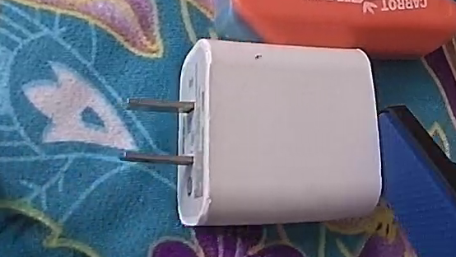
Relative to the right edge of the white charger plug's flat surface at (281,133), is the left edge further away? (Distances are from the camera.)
No
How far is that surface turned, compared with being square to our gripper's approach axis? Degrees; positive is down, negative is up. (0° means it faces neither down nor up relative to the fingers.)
-43
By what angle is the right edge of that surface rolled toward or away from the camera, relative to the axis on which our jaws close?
7° away
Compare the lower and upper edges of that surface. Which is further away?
Upper
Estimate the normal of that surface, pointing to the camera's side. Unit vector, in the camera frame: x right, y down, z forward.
(0.28, -0.15, -0.95)
